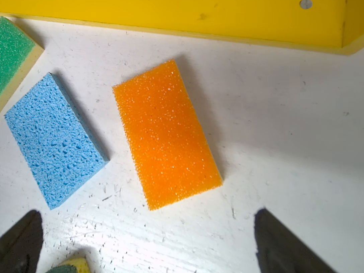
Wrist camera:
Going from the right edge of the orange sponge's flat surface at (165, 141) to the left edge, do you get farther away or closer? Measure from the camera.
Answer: farther away
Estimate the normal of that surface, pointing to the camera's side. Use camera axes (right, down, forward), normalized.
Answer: [-0.13, -0.02, -0.99]
